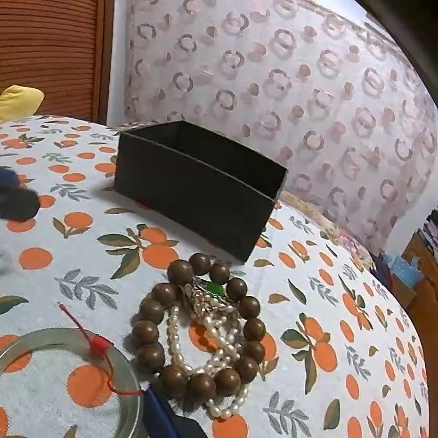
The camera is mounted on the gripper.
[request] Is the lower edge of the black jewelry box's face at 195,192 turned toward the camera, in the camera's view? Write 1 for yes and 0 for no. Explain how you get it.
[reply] Normal (right, down, forward): x=-0.33, y=0.36, z=-0.88
Result: 0
